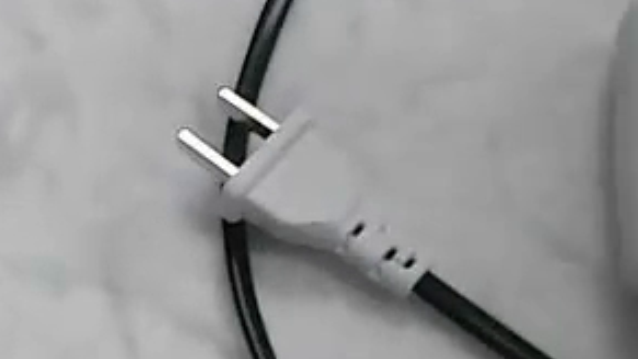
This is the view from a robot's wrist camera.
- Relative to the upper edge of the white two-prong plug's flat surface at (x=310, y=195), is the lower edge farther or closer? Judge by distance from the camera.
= Closer.
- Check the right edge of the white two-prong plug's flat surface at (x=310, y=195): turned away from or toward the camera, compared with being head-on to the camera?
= Away.
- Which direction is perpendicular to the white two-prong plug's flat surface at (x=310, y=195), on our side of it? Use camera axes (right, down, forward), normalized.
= (0.23, -0.16, -0.96)
